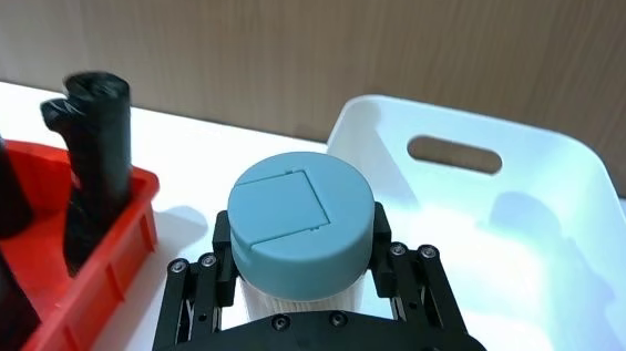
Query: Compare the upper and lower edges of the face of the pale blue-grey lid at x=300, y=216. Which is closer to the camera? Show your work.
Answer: Normal (right, down, forward): [0.00, -0.75, -0.66]
Result: the lower edge
